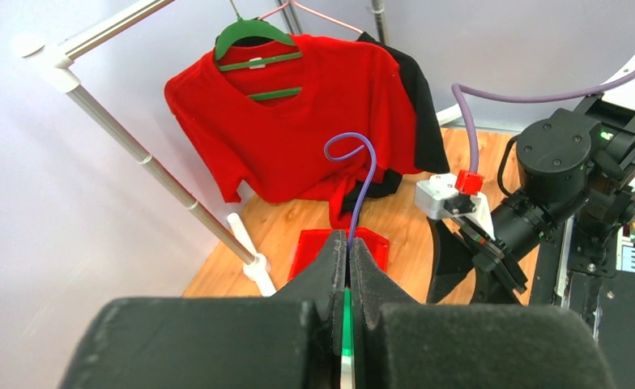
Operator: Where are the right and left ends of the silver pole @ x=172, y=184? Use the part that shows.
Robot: x=252, y=262 and x=74, y=88
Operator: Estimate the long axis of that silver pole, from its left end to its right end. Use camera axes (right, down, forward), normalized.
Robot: [0.34, 0.61, 0.72]
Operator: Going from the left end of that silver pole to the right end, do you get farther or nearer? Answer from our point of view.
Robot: farther
